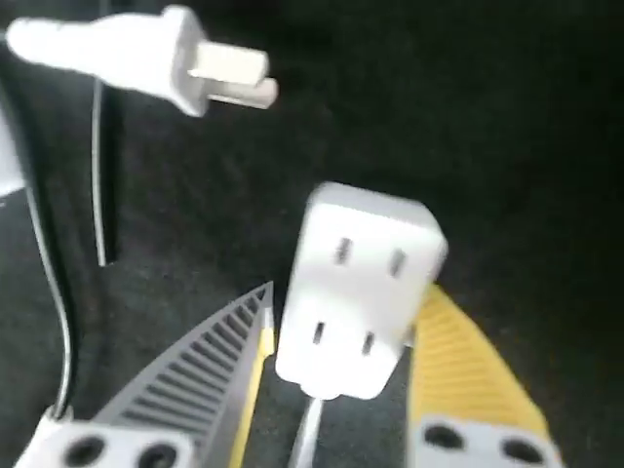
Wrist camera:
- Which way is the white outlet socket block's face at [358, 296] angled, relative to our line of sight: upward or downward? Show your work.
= Normal (right, down, forward): (-0.11, 0.45, -0.89)
Result: down
